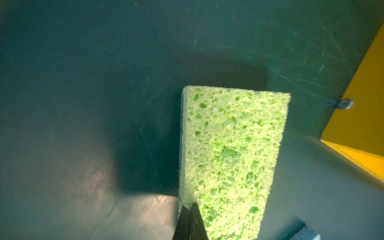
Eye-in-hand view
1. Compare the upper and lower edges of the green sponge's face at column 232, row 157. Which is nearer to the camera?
Upper.
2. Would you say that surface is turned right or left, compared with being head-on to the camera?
Right.
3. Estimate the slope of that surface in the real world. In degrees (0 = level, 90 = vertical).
8°.
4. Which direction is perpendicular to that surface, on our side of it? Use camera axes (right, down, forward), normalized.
[0.22, 0.12, -0.97]
